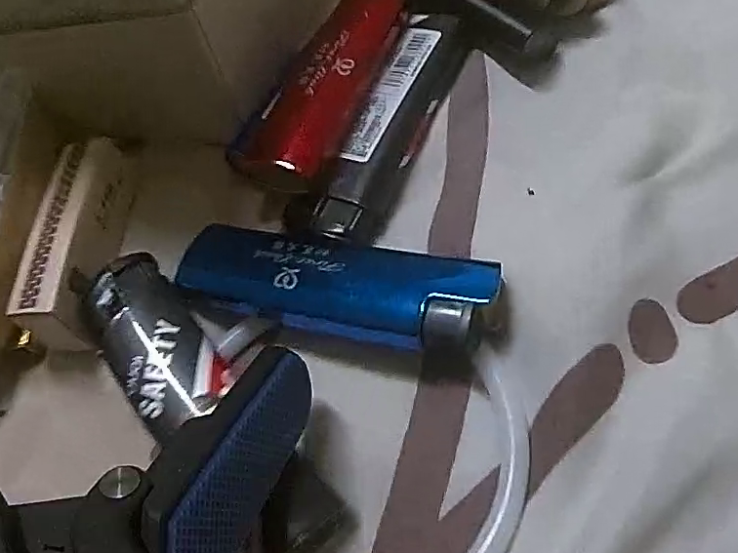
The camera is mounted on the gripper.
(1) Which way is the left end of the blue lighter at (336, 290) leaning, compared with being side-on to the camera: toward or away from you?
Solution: Away from me.
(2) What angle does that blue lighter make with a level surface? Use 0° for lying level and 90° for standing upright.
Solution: 2°.
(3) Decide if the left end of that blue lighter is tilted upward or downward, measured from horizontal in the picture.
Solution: Upward.
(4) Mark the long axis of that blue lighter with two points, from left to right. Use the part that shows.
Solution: (179, 253) and (497, 319)
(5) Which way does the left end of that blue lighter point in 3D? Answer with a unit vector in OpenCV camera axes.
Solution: (-0.91, -0.16, 0.39)
